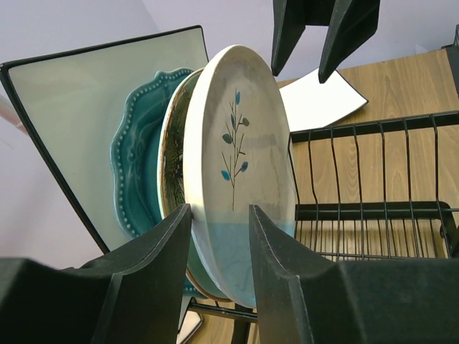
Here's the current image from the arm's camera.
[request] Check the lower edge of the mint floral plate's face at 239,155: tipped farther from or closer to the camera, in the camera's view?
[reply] Closer.
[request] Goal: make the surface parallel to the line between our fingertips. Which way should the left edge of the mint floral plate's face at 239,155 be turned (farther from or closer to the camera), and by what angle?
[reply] Turn it farther from the camera by 62 deg.
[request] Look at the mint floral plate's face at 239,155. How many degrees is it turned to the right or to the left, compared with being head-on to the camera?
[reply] Right by 64 deg.
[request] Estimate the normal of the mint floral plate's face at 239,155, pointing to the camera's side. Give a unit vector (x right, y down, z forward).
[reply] [0.87, -0.07, -0.48]
